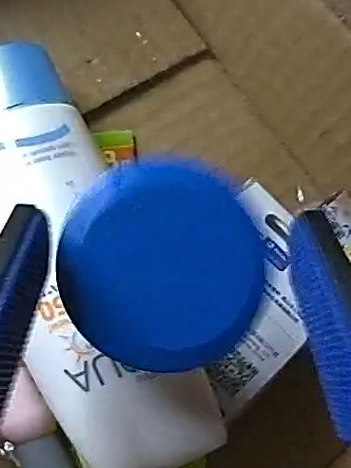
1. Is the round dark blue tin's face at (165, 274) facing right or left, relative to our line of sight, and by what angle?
right by 8 degrees
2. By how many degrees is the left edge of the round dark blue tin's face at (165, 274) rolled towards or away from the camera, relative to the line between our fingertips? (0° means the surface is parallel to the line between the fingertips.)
towards the camera by 7 degrees
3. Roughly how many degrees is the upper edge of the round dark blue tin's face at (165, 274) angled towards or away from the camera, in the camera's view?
towards the camera by 4 degrees
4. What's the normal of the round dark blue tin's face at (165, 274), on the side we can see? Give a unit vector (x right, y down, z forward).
(0.15, 0.01, -0.99)
